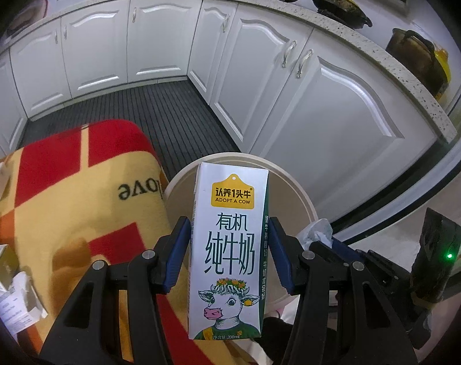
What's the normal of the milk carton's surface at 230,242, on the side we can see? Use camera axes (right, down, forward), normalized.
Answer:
[0.09, -0.40, -0.91]
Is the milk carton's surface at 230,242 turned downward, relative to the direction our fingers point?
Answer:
No.
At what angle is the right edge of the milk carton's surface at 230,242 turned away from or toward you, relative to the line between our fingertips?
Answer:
Away by 4°.
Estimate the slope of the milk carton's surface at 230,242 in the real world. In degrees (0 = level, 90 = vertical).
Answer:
15°.
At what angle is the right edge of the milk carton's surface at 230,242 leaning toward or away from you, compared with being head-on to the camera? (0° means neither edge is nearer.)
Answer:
Away by 5°.
